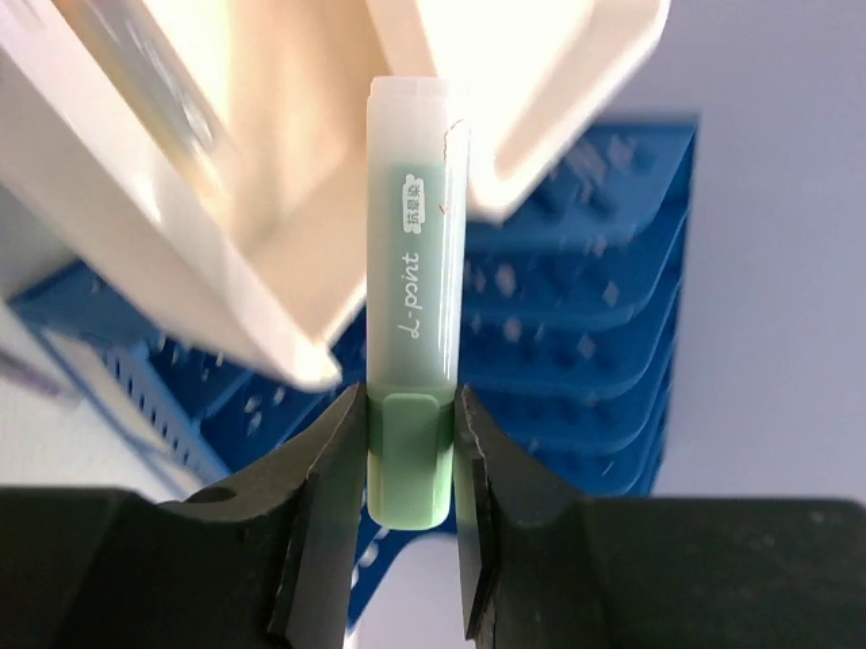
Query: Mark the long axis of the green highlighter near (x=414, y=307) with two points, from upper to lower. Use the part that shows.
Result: (x=422, y=77) and (x=407, y=529)
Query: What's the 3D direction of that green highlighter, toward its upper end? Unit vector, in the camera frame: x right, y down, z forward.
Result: x=0.04, y=-0.98, z=-0.22
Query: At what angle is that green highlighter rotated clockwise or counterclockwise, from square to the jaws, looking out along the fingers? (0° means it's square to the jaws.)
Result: CW by 2°
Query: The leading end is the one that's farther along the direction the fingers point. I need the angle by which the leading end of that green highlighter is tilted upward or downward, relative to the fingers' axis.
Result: up by 53°
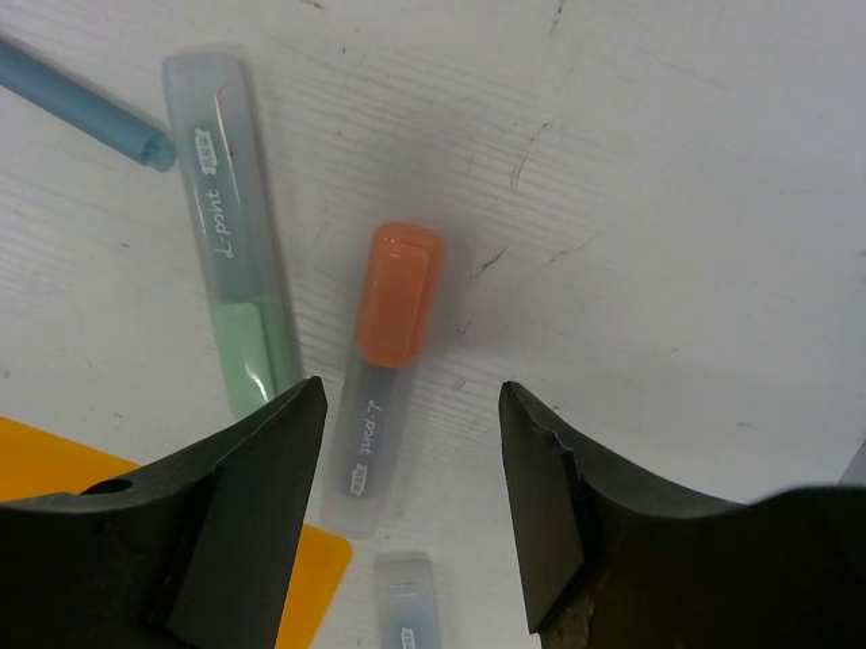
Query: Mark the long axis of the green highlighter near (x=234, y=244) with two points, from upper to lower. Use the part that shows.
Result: (x=201, y=53) and (x=264, y=412)
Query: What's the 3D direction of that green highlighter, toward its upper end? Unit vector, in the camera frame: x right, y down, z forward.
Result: x=-0.08, y=-0.97, z=-0.24
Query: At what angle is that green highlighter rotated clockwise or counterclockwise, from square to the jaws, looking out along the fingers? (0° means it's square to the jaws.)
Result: CCW by 7°
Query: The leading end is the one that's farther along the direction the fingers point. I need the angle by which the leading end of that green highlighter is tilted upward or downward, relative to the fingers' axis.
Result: up by 54°
